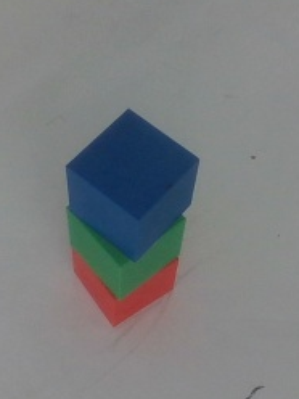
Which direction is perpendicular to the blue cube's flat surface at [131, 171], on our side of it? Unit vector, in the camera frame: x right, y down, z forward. (0.00, -0.47, -0.88)
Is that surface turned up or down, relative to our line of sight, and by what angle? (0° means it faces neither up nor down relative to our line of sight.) 30 degrees up
